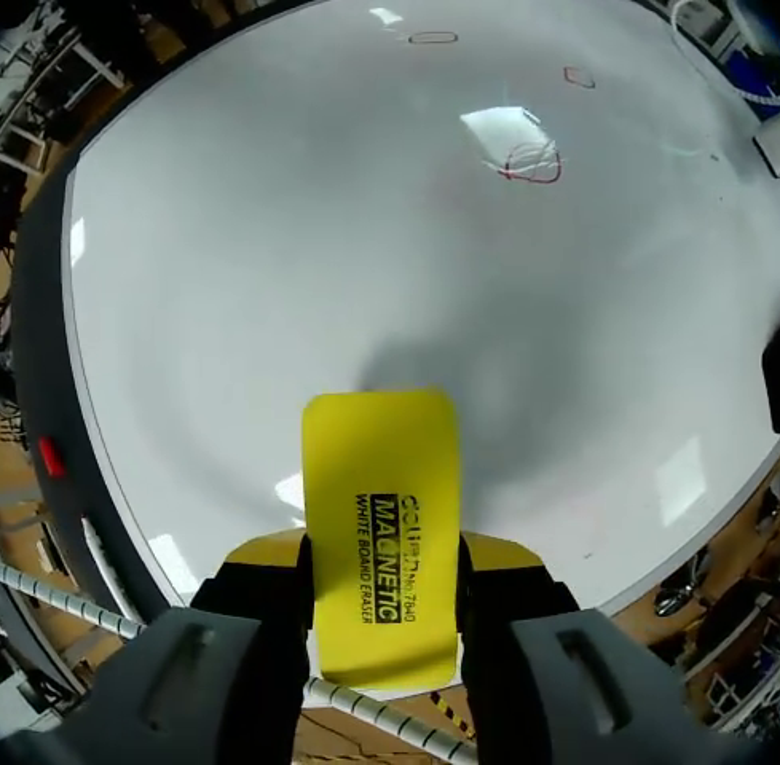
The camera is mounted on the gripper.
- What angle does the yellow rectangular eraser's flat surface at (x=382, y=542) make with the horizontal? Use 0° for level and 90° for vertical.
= 15 deg
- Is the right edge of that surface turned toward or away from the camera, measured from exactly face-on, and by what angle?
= Toward the camera by 1 deg
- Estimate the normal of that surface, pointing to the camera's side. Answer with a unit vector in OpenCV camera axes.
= (0.00, -0.24, -0.97)
